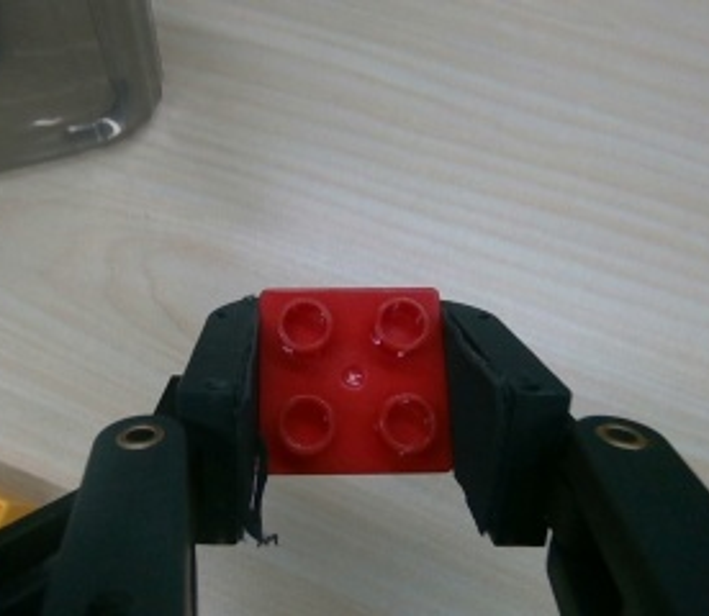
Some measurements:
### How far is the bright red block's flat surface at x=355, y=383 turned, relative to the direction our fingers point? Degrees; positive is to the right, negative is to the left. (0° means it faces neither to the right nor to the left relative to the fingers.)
1

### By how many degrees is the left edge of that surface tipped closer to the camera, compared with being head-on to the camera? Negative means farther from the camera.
7

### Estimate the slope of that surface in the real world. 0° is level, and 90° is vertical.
4°

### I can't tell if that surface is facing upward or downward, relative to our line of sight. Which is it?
upward

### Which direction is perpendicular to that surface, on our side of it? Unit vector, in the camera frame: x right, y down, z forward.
x=0.11, y=-0.32, z=-0.94

